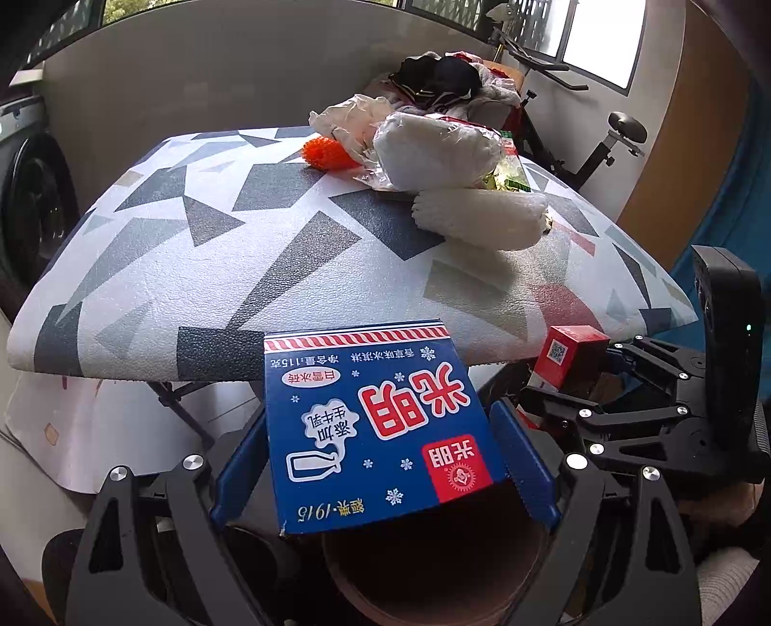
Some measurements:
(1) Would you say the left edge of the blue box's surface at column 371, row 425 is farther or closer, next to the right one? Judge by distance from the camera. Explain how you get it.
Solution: Normal (right, down, forward): [0.23, -0.70, -0.68]
Result: Closer.
